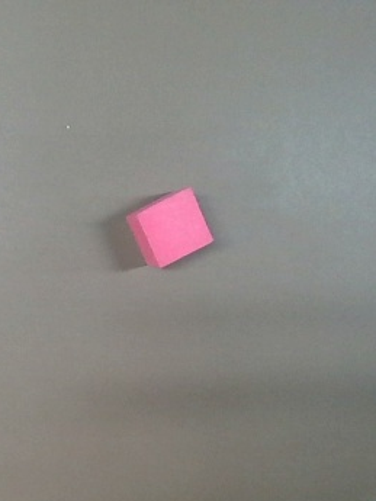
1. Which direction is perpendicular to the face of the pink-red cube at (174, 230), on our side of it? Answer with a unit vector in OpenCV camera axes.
[0.21, 0.03, -0.98]
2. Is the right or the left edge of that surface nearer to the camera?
the left edge
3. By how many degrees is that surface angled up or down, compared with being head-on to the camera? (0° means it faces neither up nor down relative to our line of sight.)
0°
